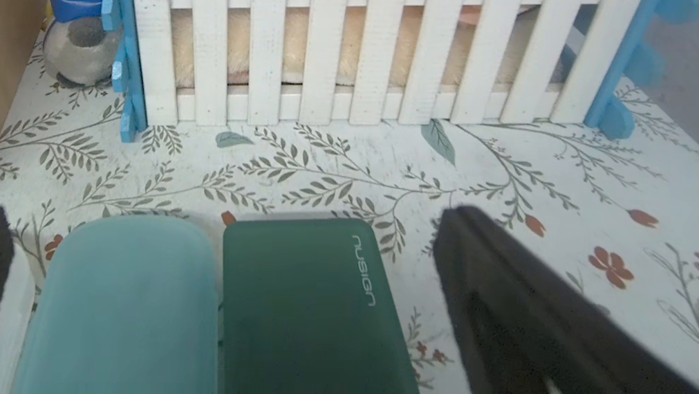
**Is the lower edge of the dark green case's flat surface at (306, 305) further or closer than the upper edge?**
closer

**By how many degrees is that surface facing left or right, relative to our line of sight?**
2° right

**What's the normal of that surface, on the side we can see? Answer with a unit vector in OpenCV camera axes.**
(0.08, -0.55, -0.83)

